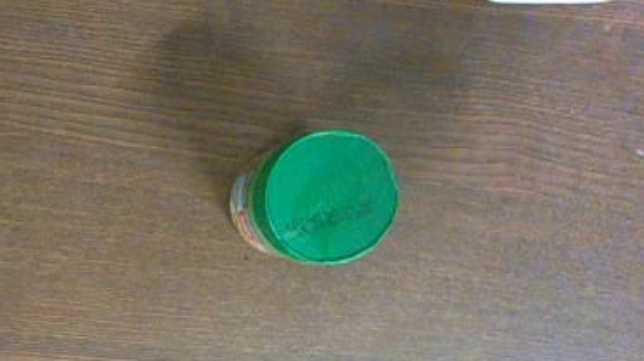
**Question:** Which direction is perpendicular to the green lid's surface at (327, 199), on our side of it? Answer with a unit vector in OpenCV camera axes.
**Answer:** [0.33, -0.04, -0.94]

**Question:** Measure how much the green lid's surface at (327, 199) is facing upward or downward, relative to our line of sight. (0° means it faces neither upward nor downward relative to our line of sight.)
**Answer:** Upward by 1°

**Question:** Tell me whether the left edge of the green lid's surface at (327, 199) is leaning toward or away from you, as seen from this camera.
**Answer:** Toward me

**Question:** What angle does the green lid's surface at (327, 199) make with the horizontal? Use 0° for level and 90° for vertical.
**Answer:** 2°

